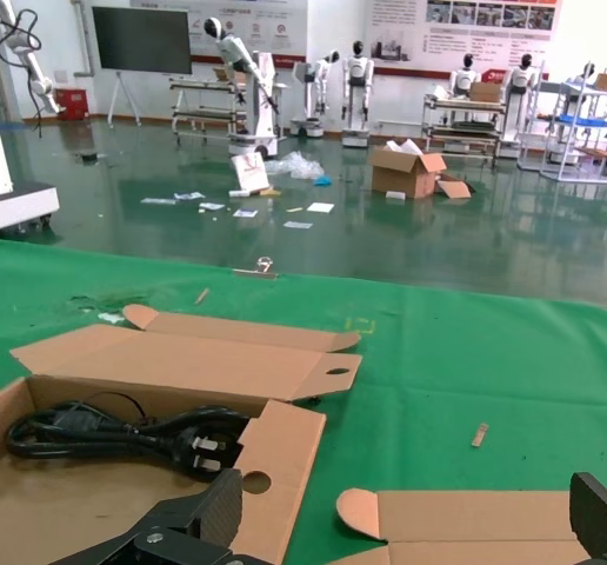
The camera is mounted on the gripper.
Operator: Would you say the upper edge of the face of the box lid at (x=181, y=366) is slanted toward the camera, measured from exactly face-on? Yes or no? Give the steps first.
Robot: Normal (right, down, forward): x=0.09, y=-0.99, z=-0.12
Result: no
